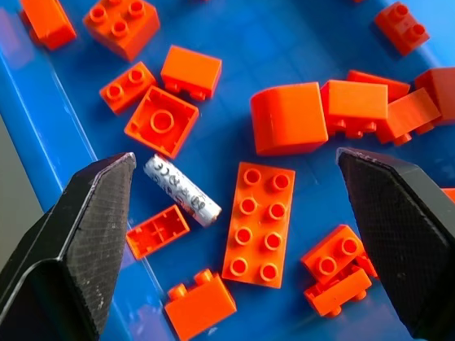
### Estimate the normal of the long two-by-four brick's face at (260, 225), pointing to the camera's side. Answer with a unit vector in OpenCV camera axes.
x=-0.02, y=-0.14, z=-0.99

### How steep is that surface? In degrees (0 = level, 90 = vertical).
4 deg

